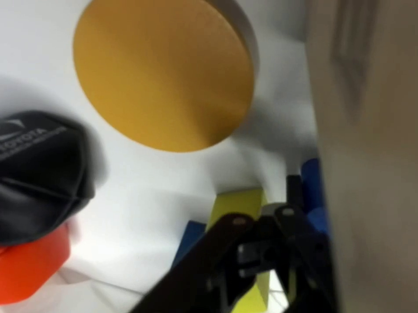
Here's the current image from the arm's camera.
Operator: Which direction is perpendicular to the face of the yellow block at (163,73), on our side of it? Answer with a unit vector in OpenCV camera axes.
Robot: x=-0.14, y=0.55, z=-0.82
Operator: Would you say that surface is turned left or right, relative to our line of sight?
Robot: left
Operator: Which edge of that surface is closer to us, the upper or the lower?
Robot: upper
